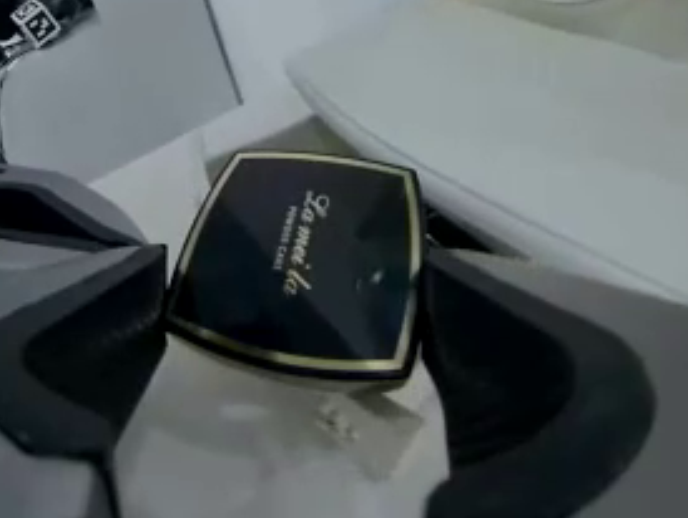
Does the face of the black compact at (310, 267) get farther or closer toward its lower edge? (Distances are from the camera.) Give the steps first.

Normal (right, down, forward): (0.03, -0.39, -0.92)
Result: closer

